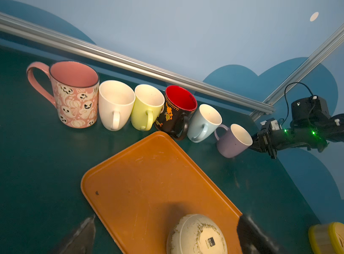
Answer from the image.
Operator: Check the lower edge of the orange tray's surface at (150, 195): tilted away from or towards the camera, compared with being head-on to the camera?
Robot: Towards the camera.
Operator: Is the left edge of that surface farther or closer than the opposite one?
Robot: Closer.
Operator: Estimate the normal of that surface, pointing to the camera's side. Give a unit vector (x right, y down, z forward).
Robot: (0.41, -0.65, -0.64)
